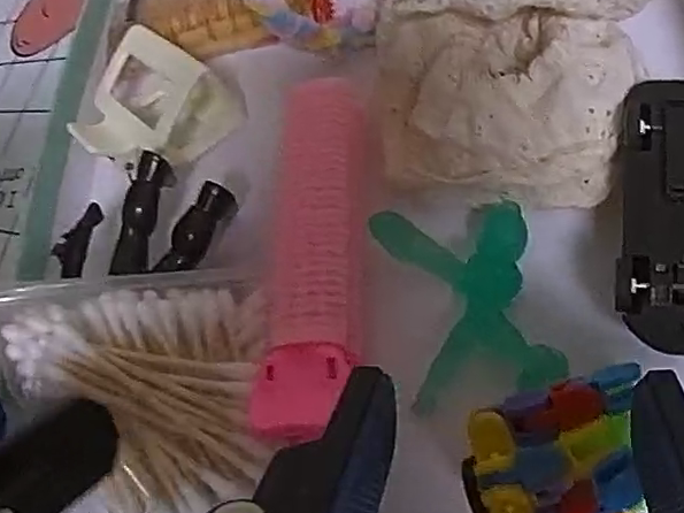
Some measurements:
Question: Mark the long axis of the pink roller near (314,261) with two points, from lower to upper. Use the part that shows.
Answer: (306,444) and (331,77)

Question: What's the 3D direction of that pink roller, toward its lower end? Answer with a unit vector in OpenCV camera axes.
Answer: x=-0.05, y=0.90, z=-0.43

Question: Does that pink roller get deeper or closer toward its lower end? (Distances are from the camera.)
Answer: Closer.

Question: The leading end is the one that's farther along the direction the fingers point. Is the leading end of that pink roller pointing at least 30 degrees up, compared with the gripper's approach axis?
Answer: Yep.

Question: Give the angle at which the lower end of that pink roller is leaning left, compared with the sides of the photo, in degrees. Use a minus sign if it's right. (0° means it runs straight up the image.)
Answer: 4

